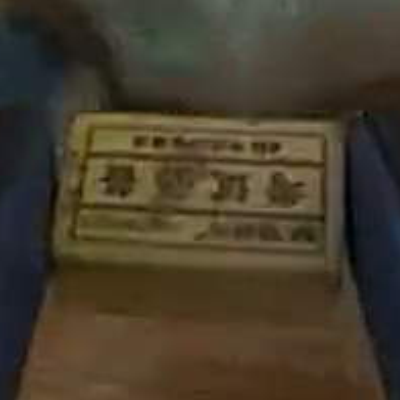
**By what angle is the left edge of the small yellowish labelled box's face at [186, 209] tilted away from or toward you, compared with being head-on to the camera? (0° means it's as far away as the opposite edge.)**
0°

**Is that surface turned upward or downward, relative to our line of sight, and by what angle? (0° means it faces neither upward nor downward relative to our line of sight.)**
37° up

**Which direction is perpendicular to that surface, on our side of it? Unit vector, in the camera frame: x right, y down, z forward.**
x=0.00, y=-0.61, z=-0.79

